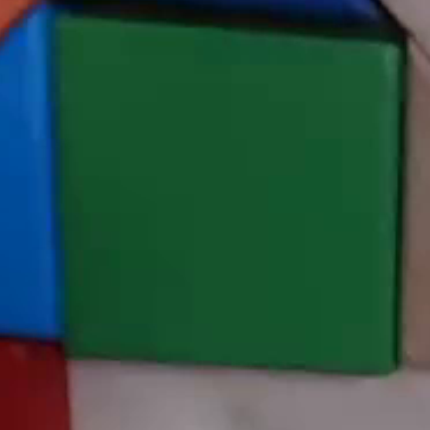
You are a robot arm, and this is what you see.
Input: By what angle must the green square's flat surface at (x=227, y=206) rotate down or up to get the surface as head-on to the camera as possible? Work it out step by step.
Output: Normal (right, down, forward): x=-0.42, y=0.11, z=-0.90
Result: turn it up by 6 deg
